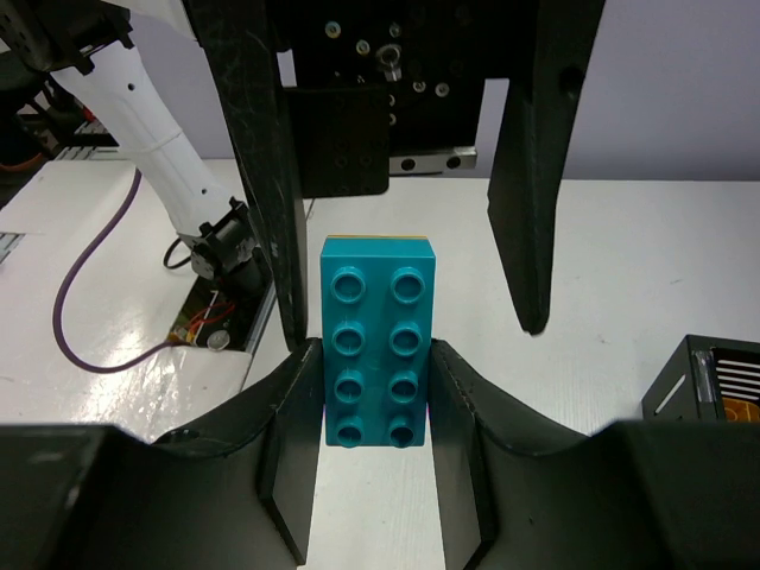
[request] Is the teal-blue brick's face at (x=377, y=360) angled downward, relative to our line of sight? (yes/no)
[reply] yes
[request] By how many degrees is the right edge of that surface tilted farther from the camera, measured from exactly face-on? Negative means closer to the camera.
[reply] -1
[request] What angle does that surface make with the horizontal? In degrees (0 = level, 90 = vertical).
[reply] 56°
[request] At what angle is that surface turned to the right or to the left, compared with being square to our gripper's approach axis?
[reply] 0°
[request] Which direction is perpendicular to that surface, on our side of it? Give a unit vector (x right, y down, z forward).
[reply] x=0.00, y=0.30, z=-0.96
